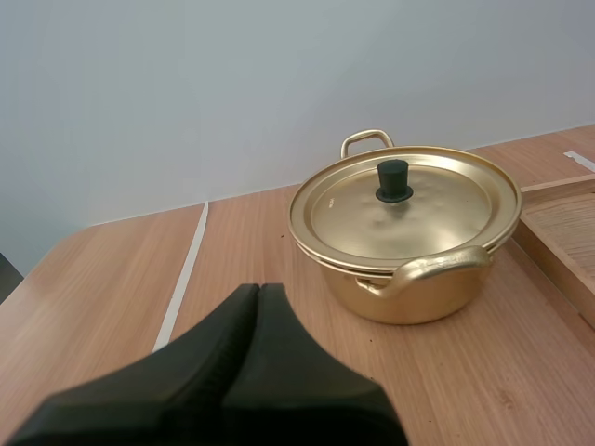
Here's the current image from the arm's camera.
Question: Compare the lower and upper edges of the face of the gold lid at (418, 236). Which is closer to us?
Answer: the lower edge

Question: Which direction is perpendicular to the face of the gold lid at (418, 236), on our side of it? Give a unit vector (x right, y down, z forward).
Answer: x=-0.23, y=-0.82, z=-0.53

